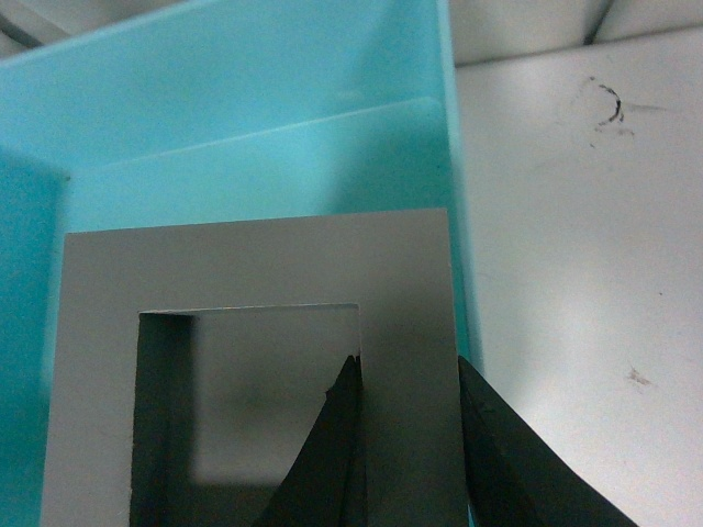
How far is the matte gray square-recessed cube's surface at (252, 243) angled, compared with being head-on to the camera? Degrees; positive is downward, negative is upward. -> -13
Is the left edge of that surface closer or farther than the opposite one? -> Farther.
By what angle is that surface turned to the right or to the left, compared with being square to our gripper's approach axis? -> 8 degrees left.
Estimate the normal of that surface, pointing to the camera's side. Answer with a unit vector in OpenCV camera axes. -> [-0.10, -0.17, -0.98]
